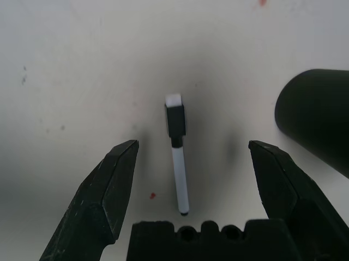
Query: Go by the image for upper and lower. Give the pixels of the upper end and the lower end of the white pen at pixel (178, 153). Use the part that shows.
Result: (173, 94) and (183, 215)
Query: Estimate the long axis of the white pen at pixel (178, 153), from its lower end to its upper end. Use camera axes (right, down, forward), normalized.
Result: x=-0.08, y=-0.86, z=-0.51
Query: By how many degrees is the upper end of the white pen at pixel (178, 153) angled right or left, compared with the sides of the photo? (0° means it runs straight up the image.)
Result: left by 5 degrees
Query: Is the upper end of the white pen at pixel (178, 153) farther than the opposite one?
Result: no
